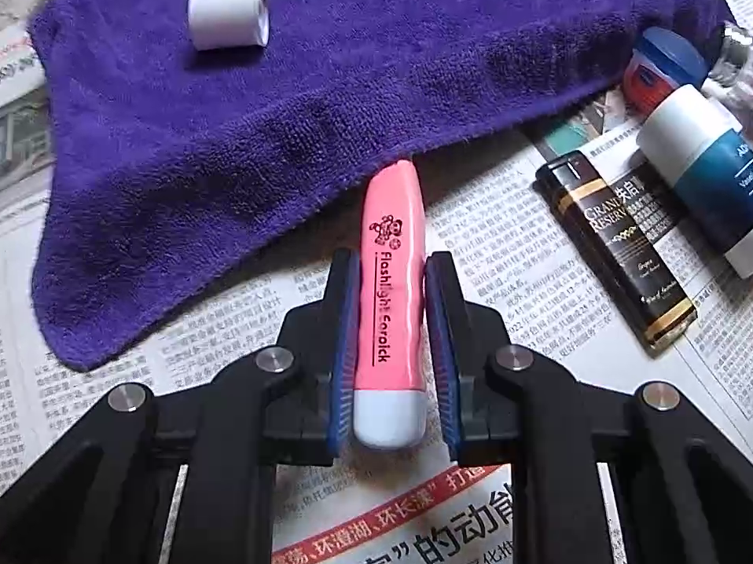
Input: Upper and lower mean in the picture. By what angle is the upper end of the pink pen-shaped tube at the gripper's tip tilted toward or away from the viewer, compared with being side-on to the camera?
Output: 13° away.
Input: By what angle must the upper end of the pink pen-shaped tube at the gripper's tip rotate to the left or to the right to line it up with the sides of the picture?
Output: Turn it 1° left.
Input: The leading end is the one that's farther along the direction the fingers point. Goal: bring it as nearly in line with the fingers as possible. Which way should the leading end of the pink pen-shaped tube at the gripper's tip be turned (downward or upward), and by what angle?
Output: Turn it 44° down.
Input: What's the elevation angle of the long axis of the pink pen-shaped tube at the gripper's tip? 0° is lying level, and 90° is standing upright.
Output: 8°.
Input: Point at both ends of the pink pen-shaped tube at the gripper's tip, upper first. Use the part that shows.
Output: (393, 160) and (388, 449)
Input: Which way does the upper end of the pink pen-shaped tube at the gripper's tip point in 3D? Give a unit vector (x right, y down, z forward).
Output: x=0.03, y=-0.97, z=0.25
